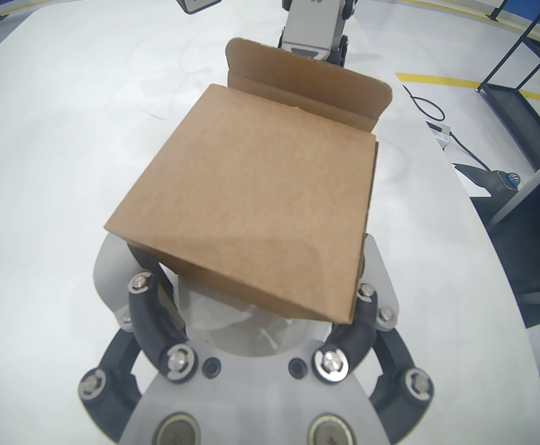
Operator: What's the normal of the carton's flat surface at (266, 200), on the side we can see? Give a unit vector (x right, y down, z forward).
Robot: [0.12, -0.39, -0.91]
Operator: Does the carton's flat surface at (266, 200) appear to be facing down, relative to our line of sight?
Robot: no
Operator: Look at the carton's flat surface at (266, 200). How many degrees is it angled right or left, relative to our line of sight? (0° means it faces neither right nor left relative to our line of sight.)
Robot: right by 7°
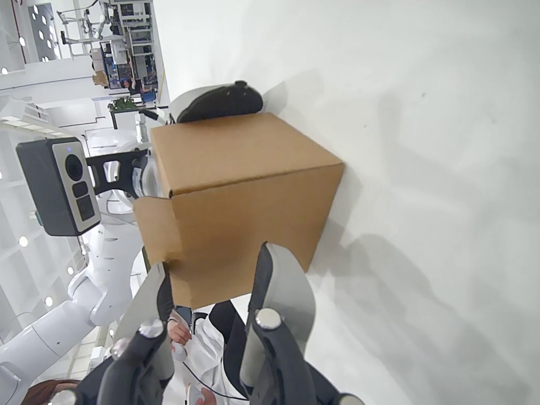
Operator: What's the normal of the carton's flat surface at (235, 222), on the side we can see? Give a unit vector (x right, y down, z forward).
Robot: [0.40, 0.50, -0.77]
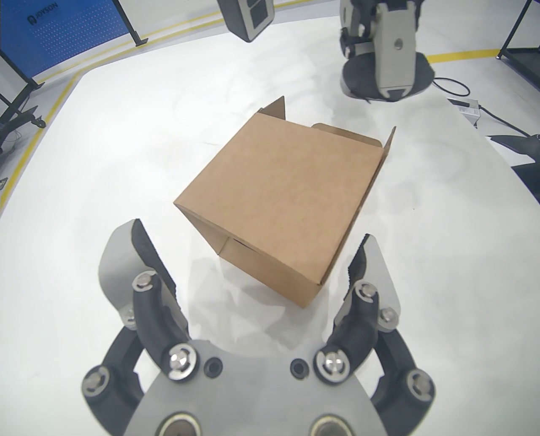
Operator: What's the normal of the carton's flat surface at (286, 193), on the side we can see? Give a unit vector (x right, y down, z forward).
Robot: [-0.09, -0.49, -0.87]
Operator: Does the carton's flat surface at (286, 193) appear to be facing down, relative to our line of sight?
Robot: no
